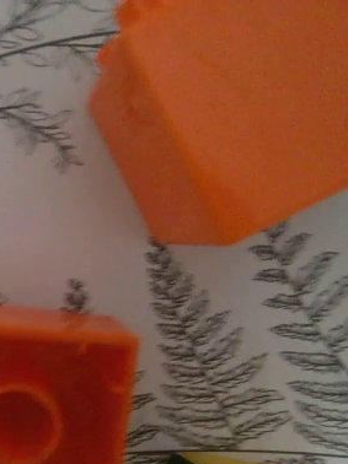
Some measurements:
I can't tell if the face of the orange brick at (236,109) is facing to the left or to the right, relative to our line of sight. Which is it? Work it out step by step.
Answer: Normal (right, down, forward): (0.24, 0.00, -0.97)
Result: to the right
